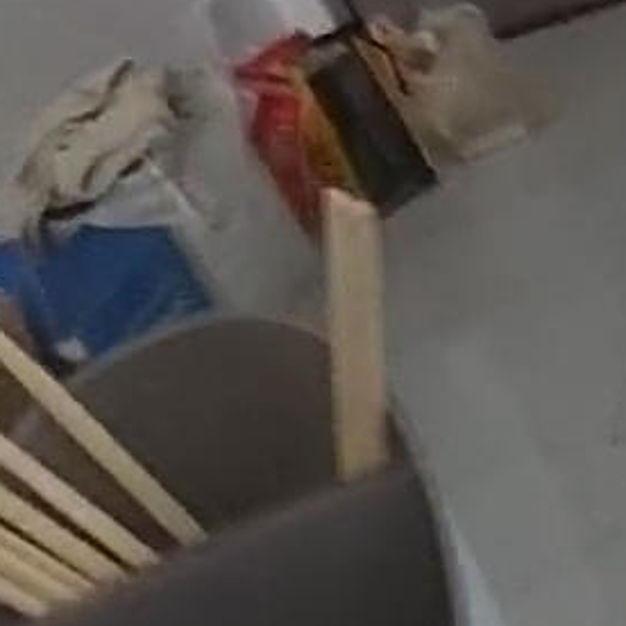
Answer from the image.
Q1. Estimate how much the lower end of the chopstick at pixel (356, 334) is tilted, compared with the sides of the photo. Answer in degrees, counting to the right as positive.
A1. 2

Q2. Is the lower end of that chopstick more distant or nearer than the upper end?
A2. more distant

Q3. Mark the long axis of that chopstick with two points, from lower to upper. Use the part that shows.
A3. (361, 481) and (349, 188)

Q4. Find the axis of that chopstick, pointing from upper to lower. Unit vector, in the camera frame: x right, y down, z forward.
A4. [0.05, 0.88, 0.48]

